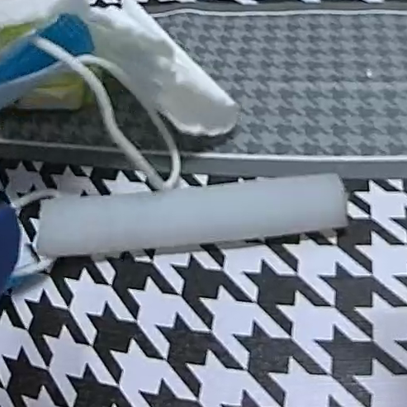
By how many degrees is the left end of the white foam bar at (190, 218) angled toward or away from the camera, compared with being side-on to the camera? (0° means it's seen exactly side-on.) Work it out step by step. Ends: left (34, 232); right (346, 194)
Axis, right to left (right, down, forward): x=-0.99, y=0.13, z=0.08
Result: Away from the camera by 7°.
